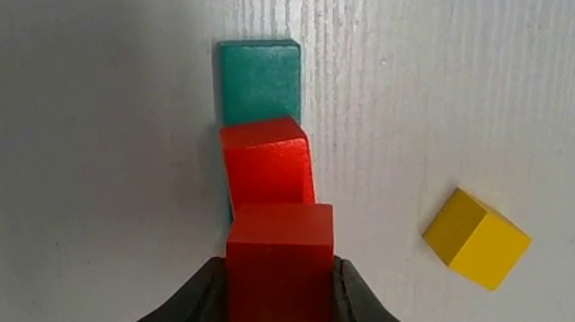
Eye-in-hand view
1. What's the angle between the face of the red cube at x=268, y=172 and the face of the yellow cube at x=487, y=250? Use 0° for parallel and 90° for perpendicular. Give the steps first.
Normal (right, down, forward): [0.10, 0.21, -0.97]
Other normal: [0.14, 0.30, -0.94]
Result: 6 deg
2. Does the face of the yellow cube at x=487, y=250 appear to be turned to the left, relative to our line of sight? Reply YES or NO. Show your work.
Normal (right, down, forward): [0.14, 0.30, -0.94]
Result: NO
